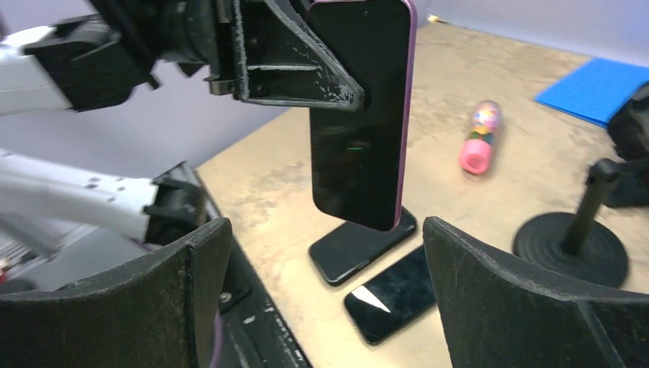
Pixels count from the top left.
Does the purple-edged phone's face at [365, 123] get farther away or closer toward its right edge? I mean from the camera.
Closer.
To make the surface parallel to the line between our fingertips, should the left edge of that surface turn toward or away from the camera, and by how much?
Turn it toward the camera by 33 degrees.
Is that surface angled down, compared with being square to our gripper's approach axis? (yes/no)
No.
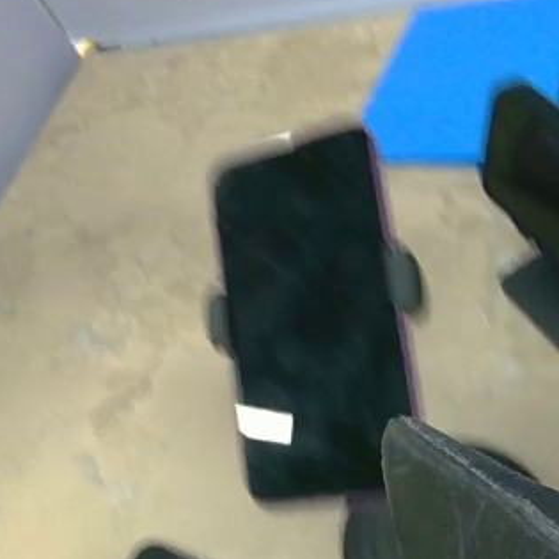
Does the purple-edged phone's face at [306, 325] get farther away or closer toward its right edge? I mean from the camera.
Closer.
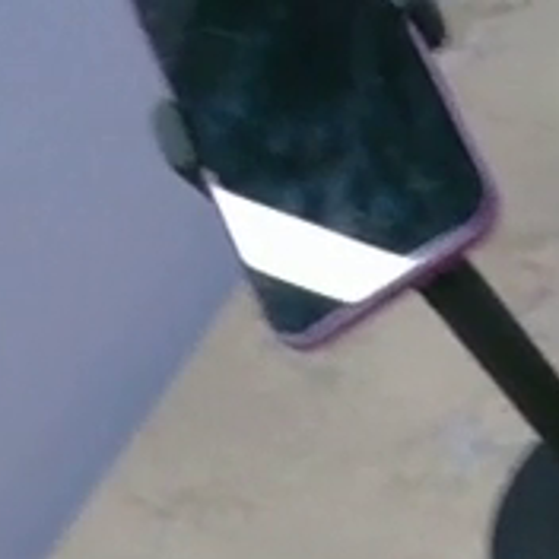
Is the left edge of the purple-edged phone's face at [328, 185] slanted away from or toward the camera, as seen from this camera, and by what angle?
Away by 32 degrees.
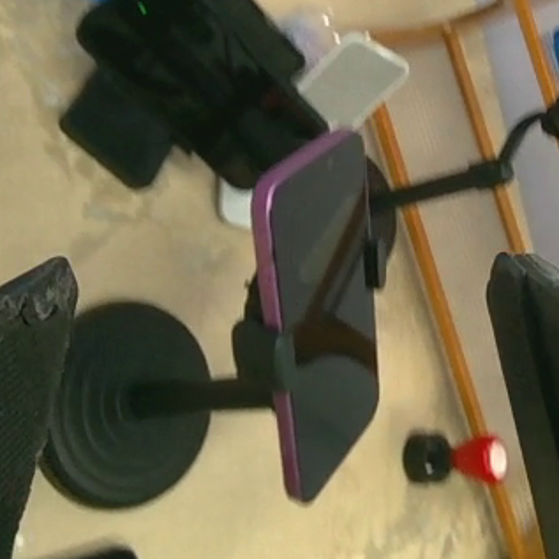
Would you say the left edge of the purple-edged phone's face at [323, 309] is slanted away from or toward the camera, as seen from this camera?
Toward.
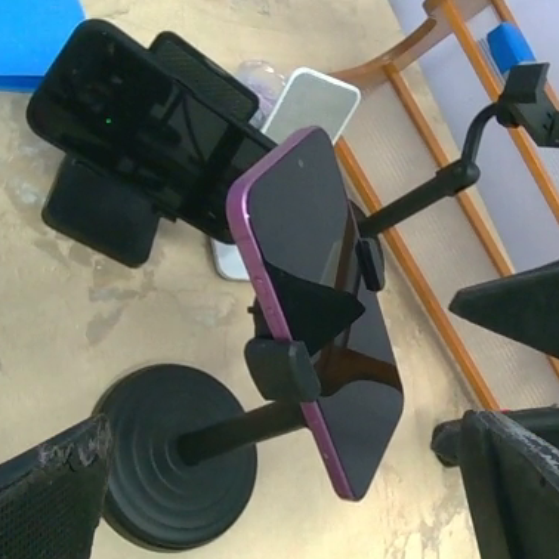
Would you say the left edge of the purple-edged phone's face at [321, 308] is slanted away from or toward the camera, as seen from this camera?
Toward.
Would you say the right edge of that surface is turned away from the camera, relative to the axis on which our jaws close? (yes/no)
Yes.
